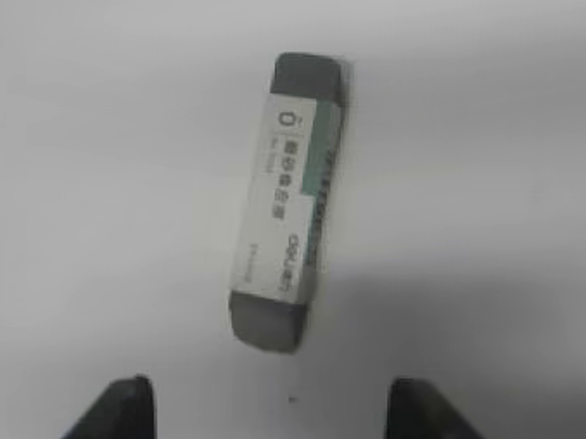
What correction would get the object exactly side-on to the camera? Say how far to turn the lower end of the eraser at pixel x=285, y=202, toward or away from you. turn it away from me by 4°
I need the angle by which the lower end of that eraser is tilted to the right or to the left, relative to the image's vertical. left by 11°
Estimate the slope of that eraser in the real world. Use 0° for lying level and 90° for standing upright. 0°
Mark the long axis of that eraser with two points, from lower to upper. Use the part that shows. x=256, y=348 and x=315, y=55
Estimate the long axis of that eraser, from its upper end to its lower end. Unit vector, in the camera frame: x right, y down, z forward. x=-0.20, y=0.98, z=-0.04
